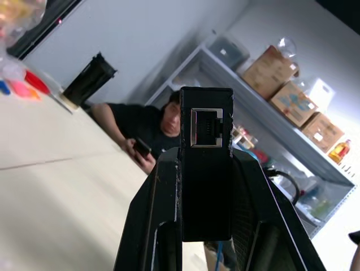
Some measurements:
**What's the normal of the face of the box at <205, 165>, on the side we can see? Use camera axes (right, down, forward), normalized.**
[-0.05, -0.09, -0.99]

